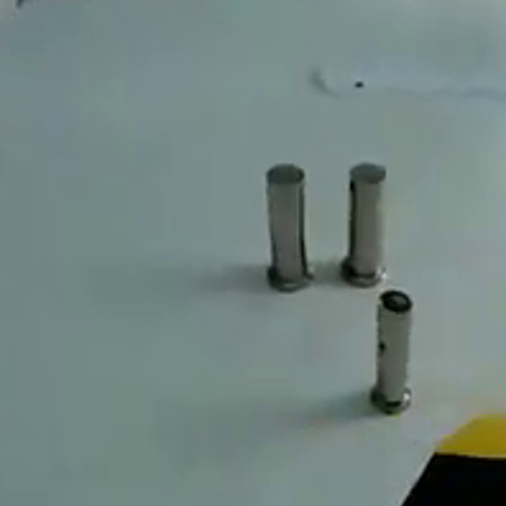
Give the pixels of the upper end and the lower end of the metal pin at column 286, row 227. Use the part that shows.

column 284, row 164 and column 291, row 290

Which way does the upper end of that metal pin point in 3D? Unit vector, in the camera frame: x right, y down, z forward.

(-0.08, -0.77, -0.63)

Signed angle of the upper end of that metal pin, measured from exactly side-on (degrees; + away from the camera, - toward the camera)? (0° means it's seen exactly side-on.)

-37

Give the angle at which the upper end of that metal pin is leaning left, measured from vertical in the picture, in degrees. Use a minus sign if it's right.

3

